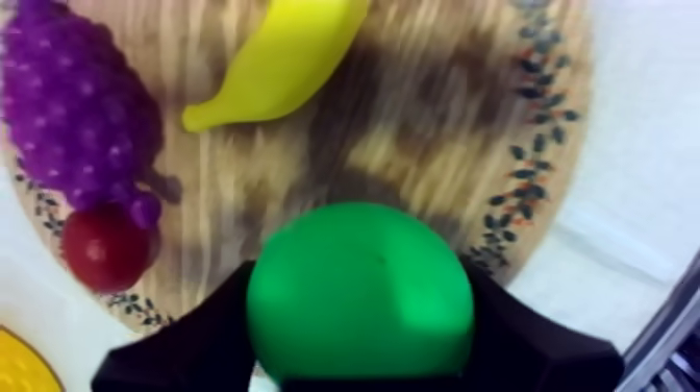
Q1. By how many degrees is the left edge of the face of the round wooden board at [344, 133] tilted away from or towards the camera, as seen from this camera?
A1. away from the camera by 5 degrees

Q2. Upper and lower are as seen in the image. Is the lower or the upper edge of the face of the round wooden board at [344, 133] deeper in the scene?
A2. the lower edge

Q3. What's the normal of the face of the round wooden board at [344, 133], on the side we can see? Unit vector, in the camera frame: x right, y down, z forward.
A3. [-0.07, 0.36, -0.93]

